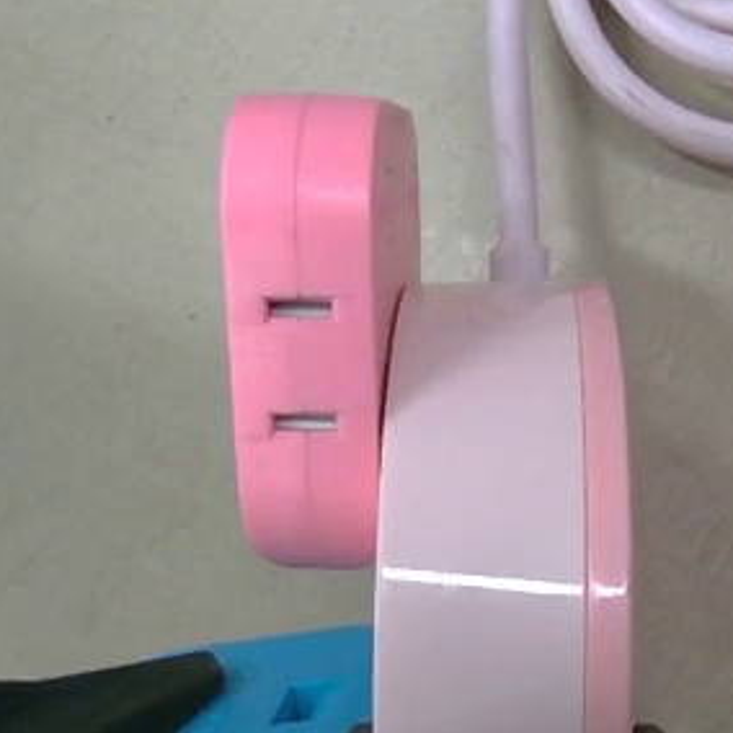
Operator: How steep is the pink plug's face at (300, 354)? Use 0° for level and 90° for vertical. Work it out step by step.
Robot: Normal (right, down, forward): [-0.09, 0.18, -0.98]
Up: [-0.46, -0.09, -0.88]
Result: 27°
